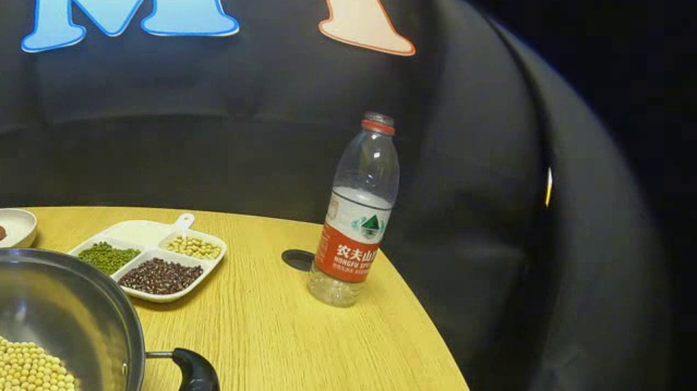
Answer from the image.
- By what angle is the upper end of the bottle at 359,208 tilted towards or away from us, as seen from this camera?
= towards us by 5 degrees
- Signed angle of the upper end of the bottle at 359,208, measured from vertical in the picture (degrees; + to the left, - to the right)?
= -17
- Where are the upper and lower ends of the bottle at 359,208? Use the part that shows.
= 382,114 and 324,301
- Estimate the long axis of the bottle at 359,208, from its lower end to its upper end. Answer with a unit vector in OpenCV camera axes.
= [0.30, -0.95, -0.05]
